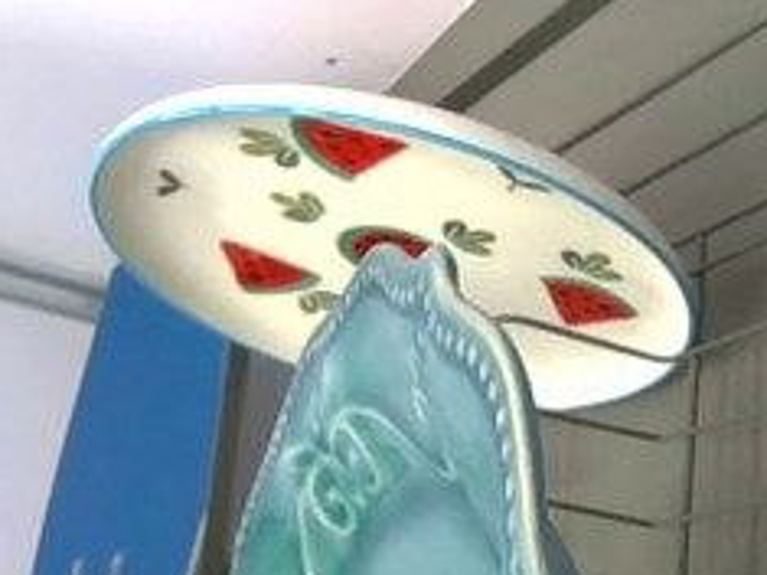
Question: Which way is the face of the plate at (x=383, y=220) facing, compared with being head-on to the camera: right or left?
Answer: Left

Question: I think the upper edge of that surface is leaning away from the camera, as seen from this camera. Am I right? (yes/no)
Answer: No

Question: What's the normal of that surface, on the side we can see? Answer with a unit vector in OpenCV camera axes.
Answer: x=-0.23, y=0.87, z=-0.44

